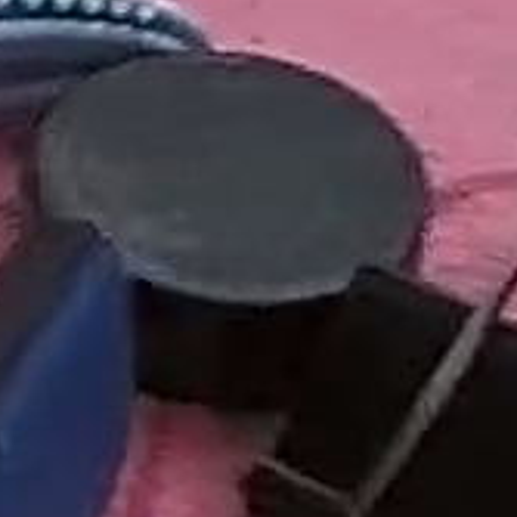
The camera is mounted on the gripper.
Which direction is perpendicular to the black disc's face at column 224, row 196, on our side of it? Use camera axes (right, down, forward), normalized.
x=0.10, y=-0.73, z=-0.68
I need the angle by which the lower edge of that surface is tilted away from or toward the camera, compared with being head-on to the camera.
49° toward the camera
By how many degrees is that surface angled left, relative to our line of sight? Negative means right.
-8
